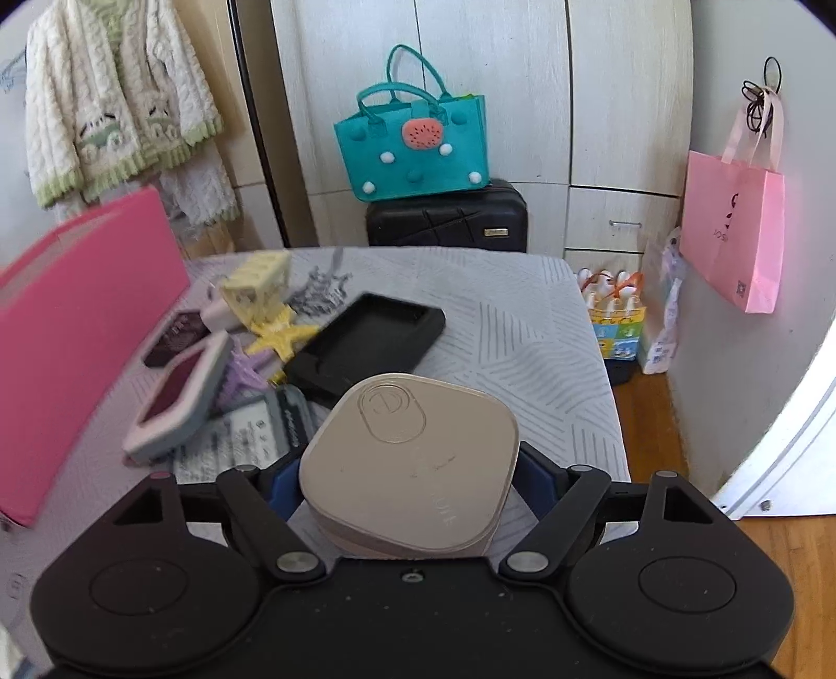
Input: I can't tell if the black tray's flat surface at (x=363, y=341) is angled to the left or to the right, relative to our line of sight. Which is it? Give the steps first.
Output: Normal (right, down, forward): (-0.08, -0.80, -0.60)
Result: Left
